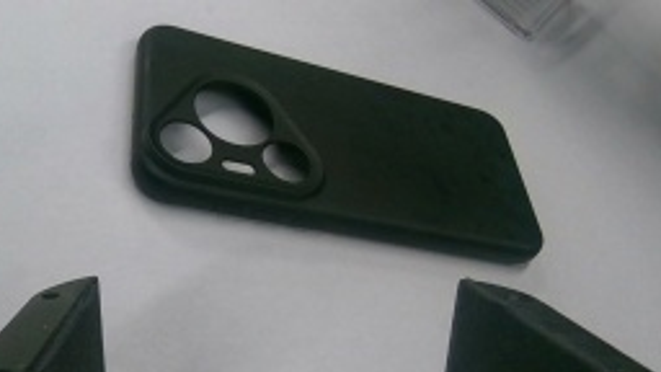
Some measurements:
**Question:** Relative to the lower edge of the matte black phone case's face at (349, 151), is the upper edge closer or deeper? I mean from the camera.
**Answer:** Deeper.

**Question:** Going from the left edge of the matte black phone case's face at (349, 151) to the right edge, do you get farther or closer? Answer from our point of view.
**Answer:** Farther.

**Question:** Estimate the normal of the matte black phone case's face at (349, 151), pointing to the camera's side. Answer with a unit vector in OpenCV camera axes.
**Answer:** [0.46, -0.61, -0.65]

